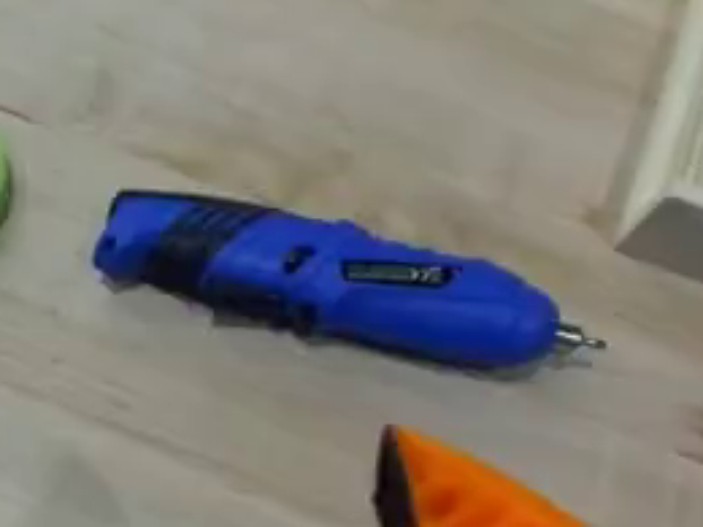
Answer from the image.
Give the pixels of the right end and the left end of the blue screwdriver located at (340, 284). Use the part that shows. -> (604, 348) and (101, 226)
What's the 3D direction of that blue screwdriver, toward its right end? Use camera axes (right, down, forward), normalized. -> [0.97, 0.25, 0.06]
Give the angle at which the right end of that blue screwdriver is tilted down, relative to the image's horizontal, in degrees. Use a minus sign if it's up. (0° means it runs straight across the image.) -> 14
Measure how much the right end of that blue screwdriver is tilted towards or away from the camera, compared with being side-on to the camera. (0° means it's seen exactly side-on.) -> 3 deg away
